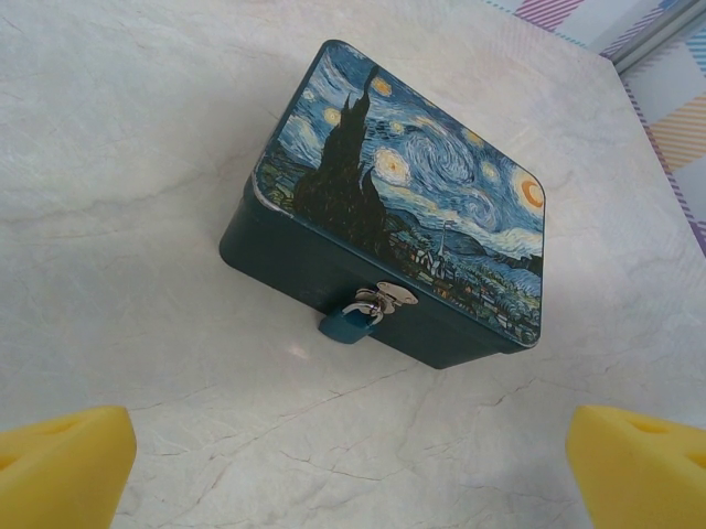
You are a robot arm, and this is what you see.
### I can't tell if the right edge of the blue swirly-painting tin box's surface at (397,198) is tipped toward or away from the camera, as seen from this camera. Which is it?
away

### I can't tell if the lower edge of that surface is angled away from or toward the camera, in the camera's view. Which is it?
toward

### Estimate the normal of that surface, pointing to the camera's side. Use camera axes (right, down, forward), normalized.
(0.48, -0.37, -0.80)

